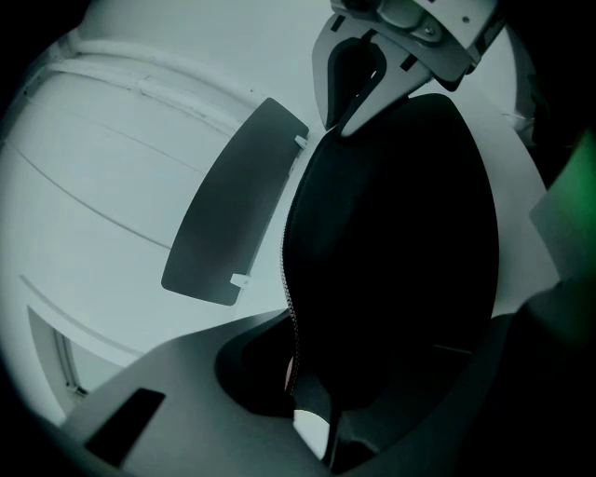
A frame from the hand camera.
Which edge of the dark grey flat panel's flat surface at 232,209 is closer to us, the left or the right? Left.
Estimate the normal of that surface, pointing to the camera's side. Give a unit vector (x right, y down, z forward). x=0.58, y=0.03, z=-0.81
